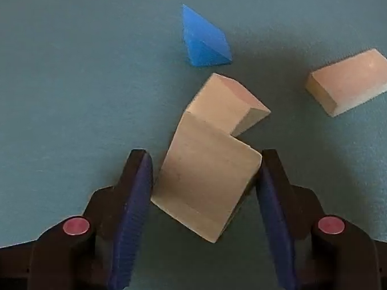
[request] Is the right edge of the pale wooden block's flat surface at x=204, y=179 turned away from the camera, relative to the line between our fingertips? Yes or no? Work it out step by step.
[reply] Normal (right, down, forward): (-0.44, 0.25, -0.86)
Line between the fingertips: (1.00, 0.01, -0.02)
Result: no
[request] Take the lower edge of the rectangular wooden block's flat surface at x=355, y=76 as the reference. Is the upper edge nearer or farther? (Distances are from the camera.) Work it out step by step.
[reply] Normal (right, down, forward): (0.04, -0.48, -0.88)
Result: farther
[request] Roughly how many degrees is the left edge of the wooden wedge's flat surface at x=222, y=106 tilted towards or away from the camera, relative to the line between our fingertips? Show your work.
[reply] Normal (right, down, forward): (-0.57, 0.01, -0.82)
Line between the fingertips: (1.00, 0.01, -0.02)
Result: 33 deg away
